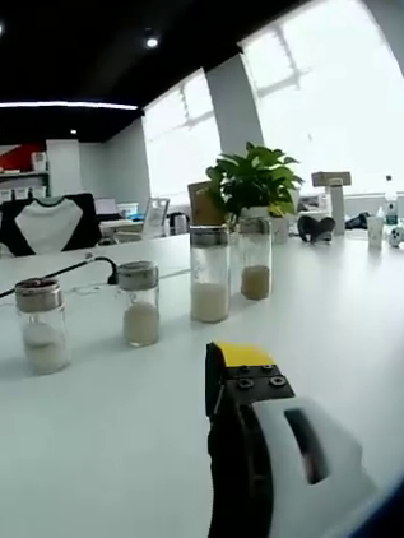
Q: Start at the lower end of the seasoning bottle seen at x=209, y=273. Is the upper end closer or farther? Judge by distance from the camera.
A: closer
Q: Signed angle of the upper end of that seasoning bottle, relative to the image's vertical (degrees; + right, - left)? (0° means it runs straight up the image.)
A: -3
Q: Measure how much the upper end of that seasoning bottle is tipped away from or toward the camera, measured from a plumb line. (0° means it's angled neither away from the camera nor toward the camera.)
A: 1° toward the camera
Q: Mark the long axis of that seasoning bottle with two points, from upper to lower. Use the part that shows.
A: x=205, y=224 and x=211, y=322
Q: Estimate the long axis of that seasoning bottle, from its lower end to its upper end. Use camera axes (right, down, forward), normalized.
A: (-0.09, -0.97, -0.24)
